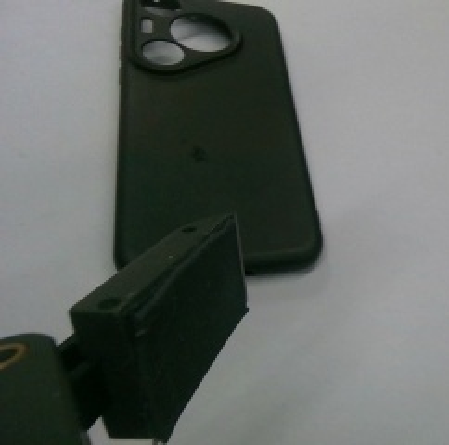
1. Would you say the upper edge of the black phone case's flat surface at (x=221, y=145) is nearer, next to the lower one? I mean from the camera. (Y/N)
N
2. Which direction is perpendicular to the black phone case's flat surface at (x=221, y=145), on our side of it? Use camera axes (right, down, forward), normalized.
[-0.02, -0.47, -0.88]
